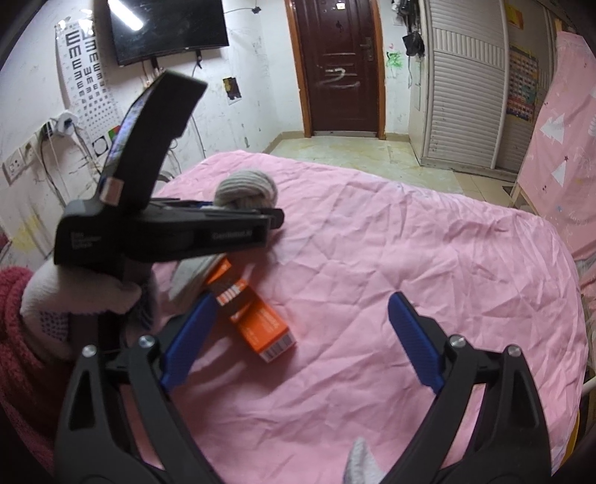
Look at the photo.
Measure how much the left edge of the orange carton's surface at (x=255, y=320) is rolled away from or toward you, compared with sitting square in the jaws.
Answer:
Away by 8 degrees
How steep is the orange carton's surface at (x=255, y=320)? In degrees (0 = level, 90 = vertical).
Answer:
3 degrees
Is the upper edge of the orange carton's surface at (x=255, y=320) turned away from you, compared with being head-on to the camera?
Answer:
Yes
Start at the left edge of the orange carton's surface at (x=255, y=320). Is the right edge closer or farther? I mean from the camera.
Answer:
Closer
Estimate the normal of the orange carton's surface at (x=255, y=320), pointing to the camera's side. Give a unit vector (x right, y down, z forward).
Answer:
[-0.15, -0.72, -0.68]
